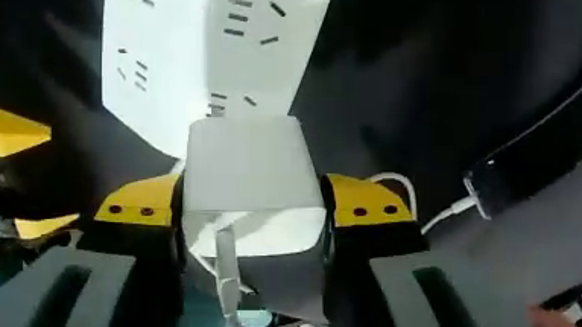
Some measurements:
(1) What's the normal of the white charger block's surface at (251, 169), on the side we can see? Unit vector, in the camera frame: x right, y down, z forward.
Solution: (0.04, -0.68, -0.73)
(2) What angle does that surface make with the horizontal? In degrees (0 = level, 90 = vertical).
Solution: 87 degrees
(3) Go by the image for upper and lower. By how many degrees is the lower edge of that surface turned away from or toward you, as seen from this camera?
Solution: Toward me by 42 degrees
